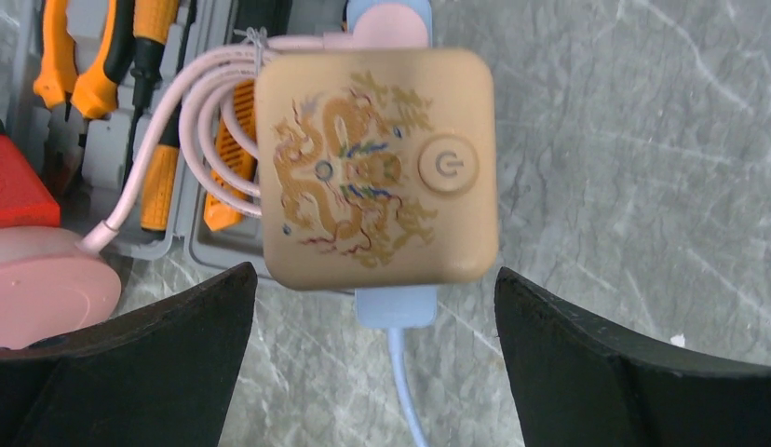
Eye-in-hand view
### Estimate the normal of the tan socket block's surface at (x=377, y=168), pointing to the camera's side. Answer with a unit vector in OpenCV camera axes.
[0.01, 0.12, -0.99]

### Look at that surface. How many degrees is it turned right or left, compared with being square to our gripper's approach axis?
right by 3°

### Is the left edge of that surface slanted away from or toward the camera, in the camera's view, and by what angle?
0°

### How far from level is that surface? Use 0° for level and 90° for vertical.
8°

